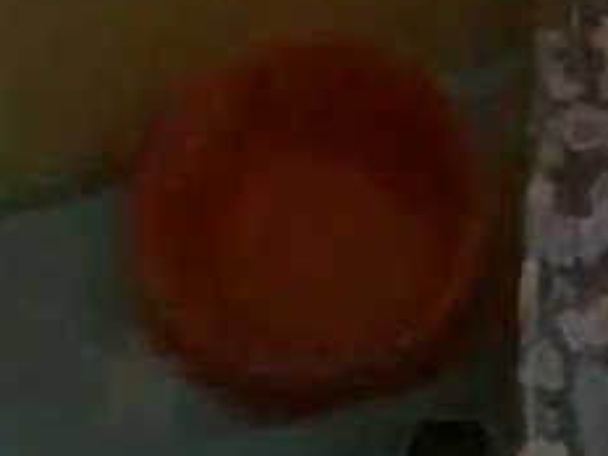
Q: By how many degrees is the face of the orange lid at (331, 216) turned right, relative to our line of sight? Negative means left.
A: -1
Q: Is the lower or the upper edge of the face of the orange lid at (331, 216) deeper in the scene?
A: Upper
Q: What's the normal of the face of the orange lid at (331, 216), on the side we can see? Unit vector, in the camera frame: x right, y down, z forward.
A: [-0.03, -0.35, -0.94]
